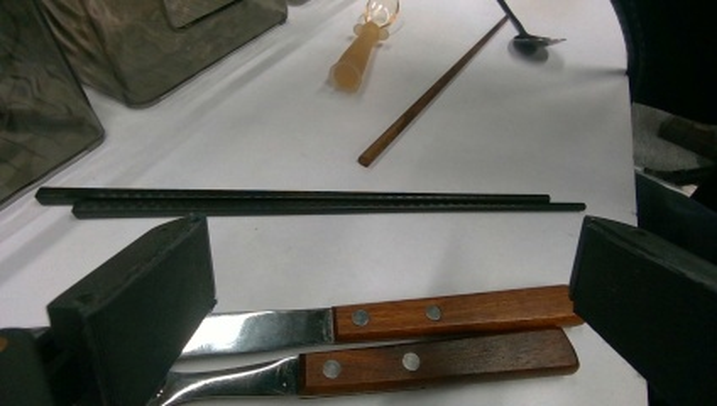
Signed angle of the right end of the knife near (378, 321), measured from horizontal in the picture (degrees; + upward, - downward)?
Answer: 6
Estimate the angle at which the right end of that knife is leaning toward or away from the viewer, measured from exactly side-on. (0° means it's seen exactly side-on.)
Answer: 9° away.
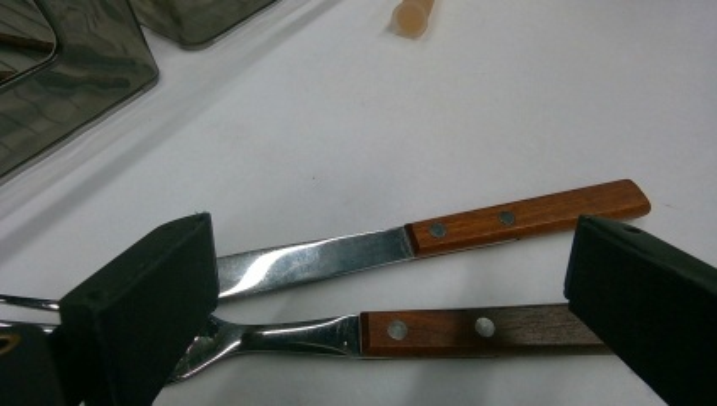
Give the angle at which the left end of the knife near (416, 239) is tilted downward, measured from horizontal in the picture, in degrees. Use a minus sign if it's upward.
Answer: 12
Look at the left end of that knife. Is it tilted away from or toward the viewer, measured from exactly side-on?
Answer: Toward.
